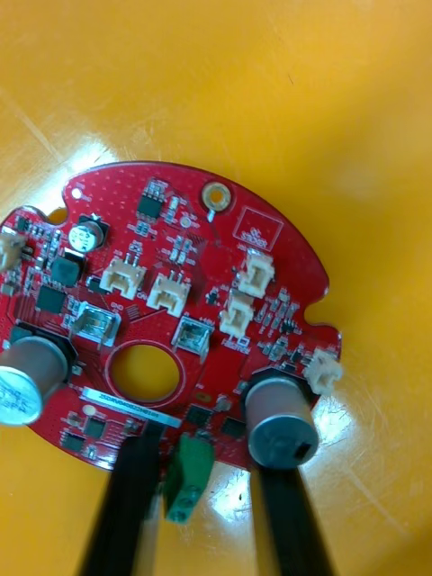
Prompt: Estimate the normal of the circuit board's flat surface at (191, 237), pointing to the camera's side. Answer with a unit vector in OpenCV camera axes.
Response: x=-0.02, y=0.30, z=-0.95

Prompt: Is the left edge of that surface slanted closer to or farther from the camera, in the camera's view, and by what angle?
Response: 5 deg farther

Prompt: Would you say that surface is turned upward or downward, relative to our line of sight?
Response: down

